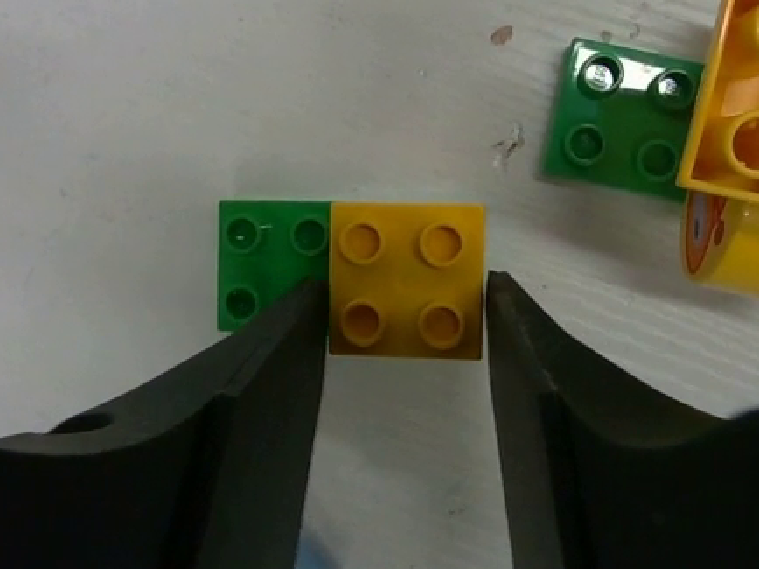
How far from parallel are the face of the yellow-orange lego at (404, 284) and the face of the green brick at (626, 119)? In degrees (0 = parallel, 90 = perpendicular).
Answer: 9°.
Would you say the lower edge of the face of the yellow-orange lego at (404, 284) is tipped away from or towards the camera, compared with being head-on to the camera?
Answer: Away.
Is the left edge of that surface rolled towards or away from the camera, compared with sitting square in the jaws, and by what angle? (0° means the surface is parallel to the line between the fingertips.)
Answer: 3° away.
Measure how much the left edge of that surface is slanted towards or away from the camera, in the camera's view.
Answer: 5° away.
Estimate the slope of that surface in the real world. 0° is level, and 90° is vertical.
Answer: 3°.
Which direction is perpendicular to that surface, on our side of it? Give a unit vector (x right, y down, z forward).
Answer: [-0.13, 0.14, -0.98]
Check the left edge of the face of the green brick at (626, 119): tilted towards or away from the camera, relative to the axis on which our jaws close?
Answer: Away.
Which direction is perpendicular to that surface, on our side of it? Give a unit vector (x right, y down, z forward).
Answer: [-0.28, 0.14, -0.95]
